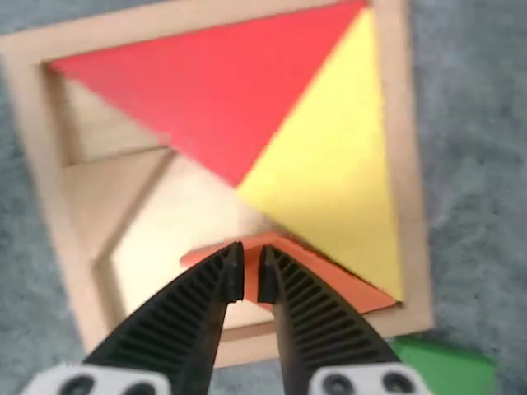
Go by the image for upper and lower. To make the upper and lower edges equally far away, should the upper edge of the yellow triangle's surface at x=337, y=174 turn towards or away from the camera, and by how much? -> Turn it 7 degrees away from the camera.
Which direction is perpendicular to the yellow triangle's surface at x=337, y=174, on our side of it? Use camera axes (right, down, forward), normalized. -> [-0.02, 0.19, -0.98]
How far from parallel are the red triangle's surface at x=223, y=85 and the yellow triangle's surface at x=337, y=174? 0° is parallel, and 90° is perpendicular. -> 2 degrees.
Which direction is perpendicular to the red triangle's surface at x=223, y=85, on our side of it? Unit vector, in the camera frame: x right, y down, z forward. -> [-0.02, 0.15, -0.99]
